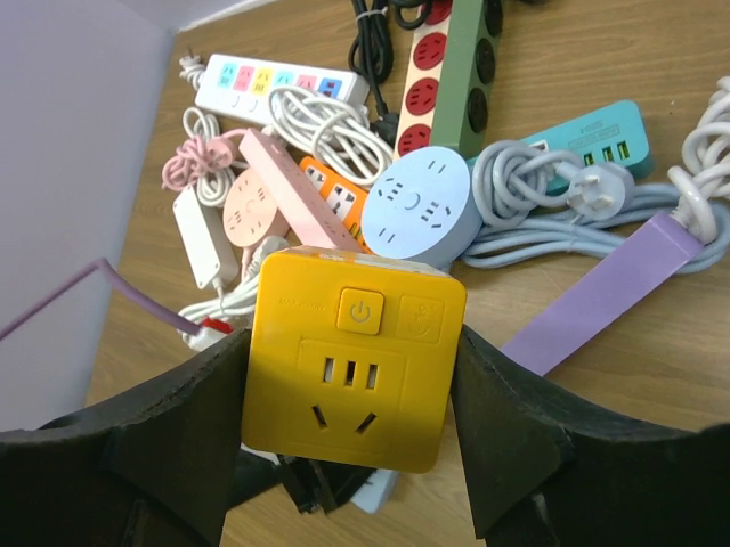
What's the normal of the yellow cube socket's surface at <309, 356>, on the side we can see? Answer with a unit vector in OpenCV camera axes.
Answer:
(-0.01, 0.04, -1.00)
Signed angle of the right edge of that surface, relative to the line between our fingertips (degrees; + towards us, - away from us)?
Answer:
0
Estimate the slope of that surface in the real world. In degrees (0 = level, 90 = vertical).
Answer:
38°
